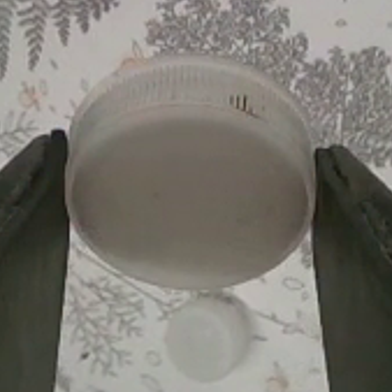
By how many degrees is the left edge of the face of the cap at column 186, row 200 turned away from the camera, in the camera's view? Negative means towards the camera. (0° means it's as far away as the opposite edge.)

1

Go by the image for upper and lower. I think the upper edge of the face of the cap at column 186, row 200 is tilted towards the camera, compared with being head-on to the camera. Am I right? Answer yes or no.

yes

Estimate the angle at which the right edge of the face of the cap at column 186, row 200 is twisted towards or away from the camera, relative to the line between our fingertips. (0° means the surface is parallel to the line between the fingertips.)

0 deg

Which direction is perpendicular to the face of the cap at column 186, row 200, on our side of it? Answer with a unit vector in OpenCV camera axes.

x=-0.01, y=0.66, z=-0.75

